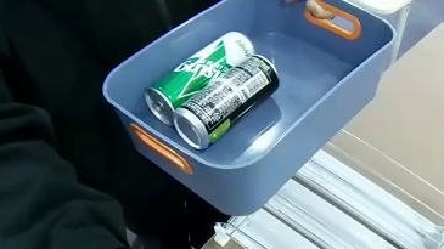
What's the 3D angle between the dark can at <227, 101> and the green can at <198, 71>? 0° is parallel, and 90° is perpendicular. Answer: 2 degrees
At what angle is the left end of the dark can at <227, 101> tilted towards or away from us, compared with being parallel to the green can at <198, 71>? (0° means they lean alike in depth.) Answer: 2 degrees towards
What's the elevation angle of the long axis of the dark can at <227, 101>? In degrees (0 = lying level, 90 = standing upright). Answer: 1 degree
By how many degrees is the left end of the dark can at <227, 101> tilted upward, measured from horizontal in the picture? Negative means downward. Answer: -38
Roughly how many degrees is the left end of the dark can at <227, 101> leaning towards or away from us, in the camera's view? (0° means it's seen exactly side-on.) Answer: 28 degrees towards
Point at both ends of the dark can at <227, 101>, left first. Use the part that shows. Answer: <182, 137> and <274, 66>
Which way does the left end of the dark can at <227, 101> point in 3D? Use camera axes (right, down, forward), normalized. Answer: (-0.70, 0.58, -0.42)
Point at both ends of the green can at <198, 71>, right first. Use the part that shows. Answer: <248, 37> and <149, 108>
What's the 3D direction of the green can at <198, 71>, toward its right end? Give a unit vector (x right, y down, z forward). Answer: (0.71, -0.59, 0.38)
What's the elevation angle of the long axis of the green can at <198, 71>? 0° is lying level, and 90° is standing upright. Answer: 0 degrees
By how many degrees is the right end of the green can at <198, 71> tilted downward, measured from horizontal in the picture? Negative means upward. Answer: -36
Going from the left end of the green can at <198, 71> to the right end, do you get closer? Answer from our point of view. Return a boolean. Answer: False
